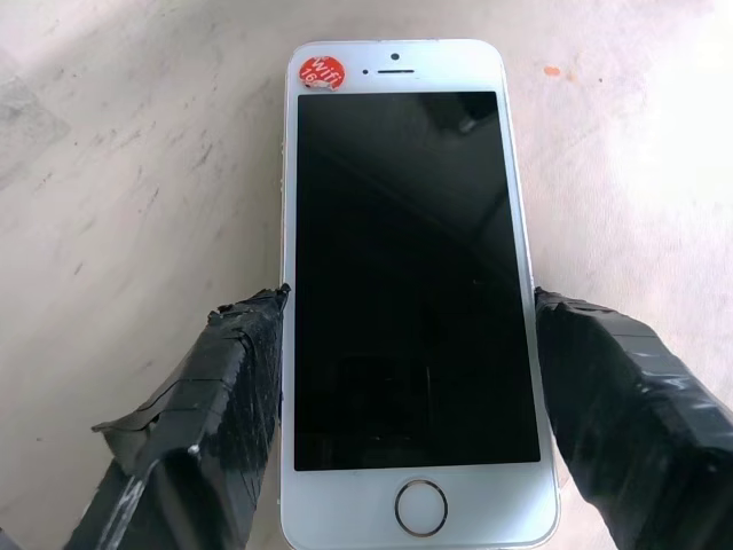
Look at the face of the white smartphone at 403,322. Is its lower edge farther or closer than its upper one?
closer
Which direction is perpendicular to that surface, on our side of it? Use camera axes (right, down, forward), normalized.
(0.02, -0.31, -0.95)
